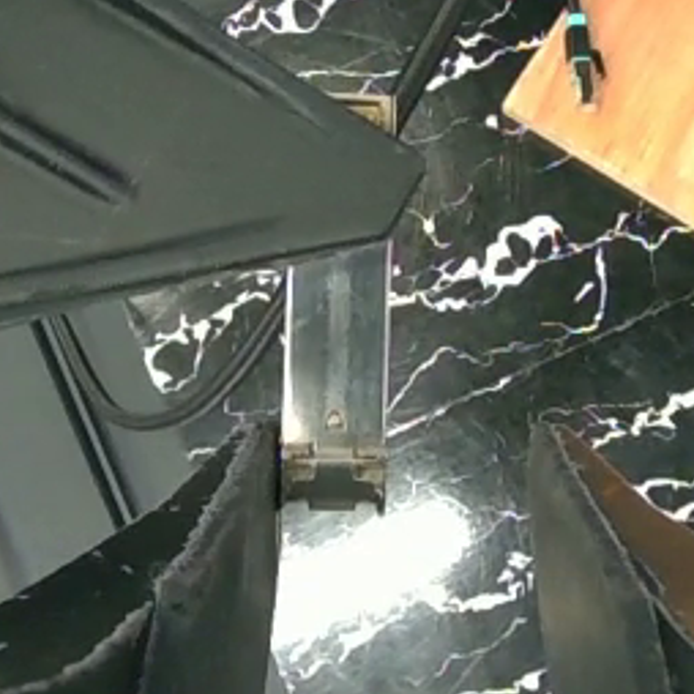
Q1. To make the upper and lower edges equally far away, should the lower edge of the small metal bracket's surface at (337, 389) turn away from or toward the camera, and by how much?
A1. Turn it 1 degree away from the camera.

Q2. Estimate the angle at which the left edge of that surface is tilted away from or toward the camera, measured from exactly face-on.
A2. 1 degree toward.

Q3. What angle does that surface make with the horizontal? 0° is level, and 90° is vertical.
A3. 10 degrees.

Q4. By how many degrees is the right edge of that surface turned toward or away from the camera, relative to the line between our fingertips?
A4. 6 degrees away.

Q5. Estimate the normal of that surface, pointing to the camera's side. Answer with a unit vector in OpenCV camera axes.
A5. [0.03, -0.05, -1.00]

